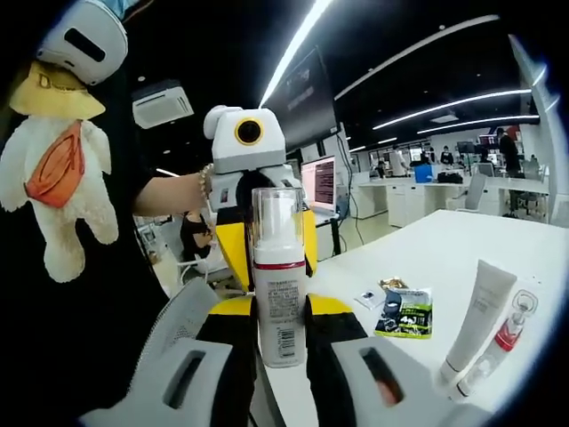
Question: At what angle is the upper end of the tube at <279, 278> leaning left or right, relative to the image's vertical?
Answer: 3° left

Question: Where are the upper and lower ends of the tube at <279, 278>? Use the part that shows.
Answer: <275, 188> and <284, 367>

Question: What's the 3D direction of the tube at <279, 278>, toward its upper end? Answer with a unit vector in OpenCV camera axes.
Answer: x=-0.04, y=-1.00, z=0.07

